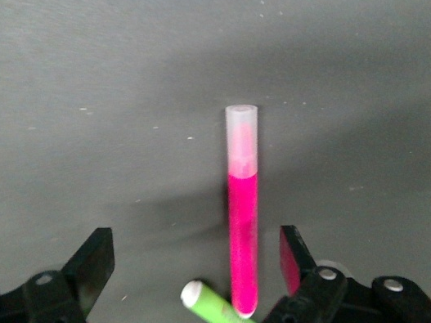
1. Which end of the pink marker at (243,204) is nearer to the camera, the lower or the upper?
Upper
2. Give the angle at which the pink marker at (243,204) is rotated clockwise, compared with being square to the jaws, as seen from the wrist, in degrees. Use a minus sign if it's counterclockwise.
-1
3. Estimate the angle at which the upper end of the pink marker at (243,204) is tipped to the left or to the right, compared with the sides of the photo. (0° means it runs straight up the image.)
1 deg left
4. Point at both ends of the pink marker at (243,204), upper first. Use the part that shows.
(241,104) and (244,317)
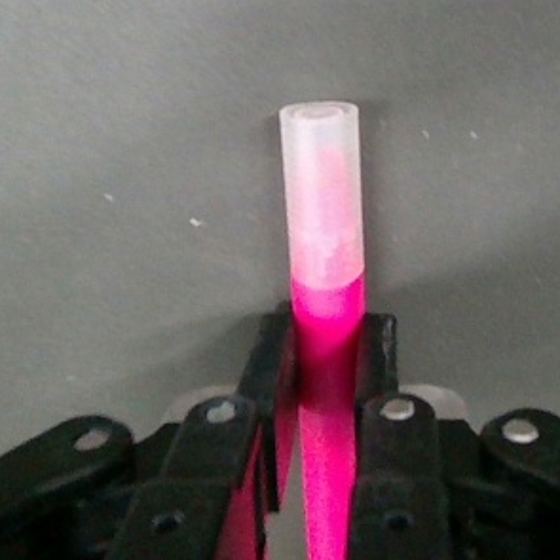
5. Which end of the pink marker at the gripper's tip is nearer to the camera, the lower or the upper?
Upper
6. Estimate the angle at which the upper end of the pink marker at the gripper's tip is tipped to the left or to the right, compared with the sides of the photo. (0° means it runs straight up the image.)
1 deg left
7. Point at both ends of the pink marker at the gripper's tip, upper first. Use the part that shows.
(323,103) and (329,559)
